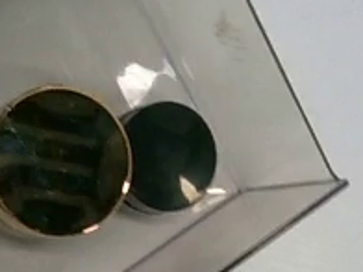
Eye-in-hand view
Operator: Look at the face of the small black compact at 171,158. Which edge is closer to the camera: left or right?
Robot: The left edge
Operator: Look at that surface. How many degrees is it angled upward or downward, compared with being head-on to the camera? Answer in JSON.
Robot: {"direction": "up", "degrees": 8}
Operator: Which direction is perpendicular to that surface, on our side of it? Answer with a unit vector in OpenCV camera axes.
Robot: x=0.50, y=-0.14, z=-0.85
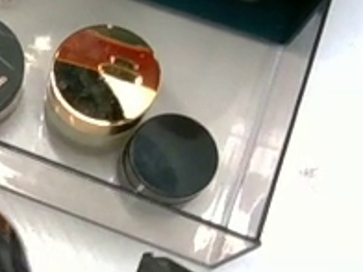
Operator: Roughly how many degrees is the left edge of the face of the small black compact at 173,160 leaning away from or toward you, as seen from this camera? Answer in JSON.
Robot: {"direction": "toward", "degrees": 15}
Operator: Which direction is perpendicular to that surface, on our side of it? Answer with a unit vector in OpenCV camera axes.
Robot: x=0.25, y=-0.33, z=-0.91
